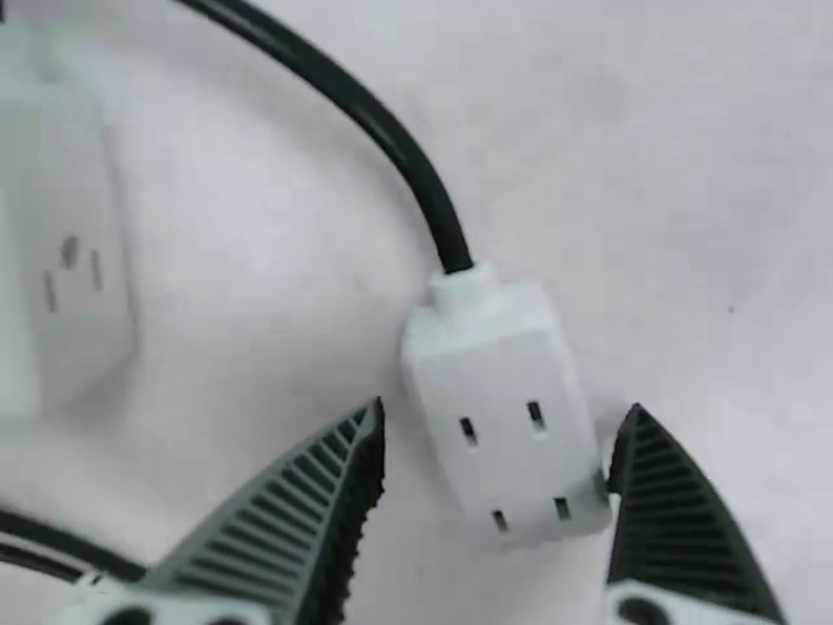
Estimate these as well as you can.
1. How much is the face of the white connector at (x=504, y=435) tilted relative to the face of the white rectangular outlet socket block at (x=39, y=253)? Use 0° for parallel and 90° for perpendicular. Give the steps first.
Normal (right, down, forward): [-0.07, 0.35, -0.93]
Other normal: [1.00, 0.04, -0.05]
Result: 89°
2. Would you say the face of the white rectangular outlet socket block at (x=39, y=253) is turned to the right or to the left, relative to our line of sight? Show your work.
Normal (right, down, forward): [1.00, 0.04, -0.05]
Result: right
